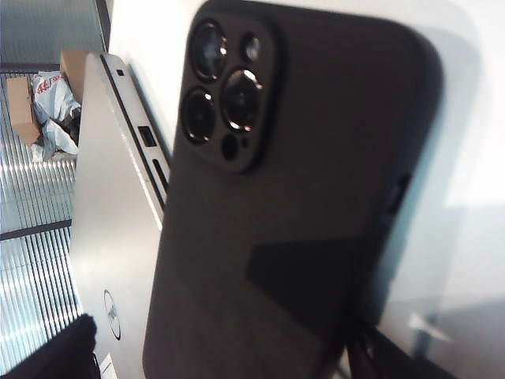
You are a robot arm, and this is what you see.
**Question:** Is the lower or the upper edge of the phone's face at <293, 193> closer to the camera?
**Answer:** Upper

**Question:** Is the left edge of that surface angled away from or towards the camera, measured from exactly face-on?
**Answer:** Away

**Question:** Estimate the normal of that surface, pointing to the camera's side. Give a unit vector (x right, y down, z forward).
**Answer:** [-0.69, 0.15, -0.70]

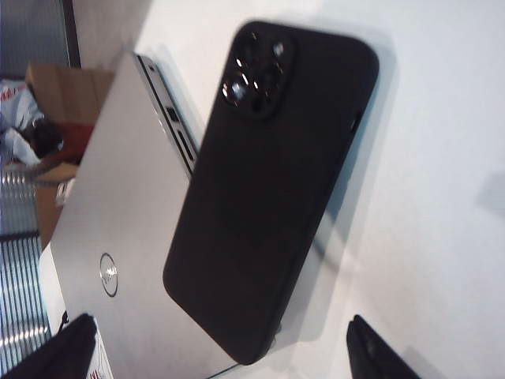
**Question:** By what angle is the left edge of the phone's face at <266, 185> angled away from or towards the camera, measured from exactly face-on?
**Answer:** 36 degrees away

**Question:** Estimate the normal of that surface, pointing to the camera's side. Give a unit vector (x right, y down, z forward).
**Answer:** [-0.61, 0.01, -0.79]

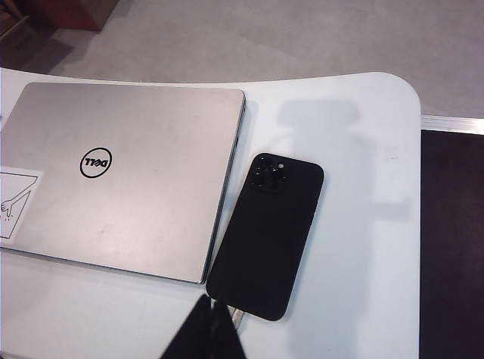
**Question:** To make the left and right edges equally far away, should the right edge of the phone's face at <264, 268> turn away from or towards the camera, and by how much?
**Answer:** Turn it 6 degrees away from the camera

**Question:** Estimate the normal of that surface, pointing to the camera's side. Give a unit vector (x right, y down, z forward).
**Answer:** [-0.17, -0.33, -0.93]

